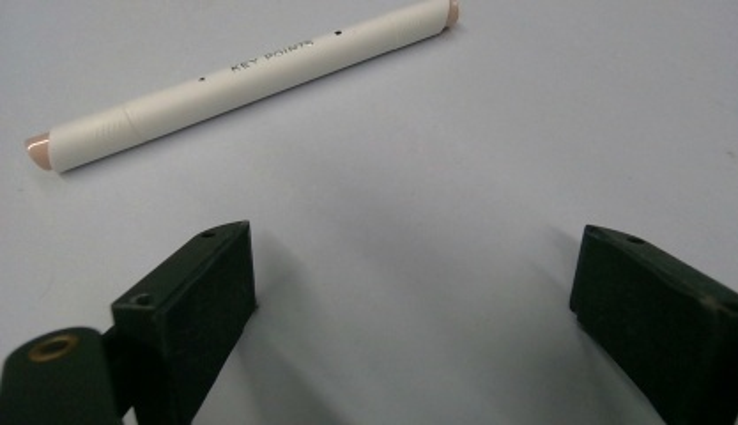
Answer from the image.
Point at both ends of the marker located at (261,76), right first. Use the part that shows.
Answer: (458,6) and (32,159)
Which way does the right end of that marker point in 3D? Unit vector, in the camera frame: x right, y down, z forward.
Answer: x=0.89, y=-0.42, z=0.21
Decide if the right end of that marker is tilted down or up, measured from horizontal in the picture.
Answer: Up.
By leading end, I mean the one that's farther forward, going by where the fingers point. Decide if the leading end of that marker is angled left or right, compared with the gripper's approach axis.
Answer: Right.
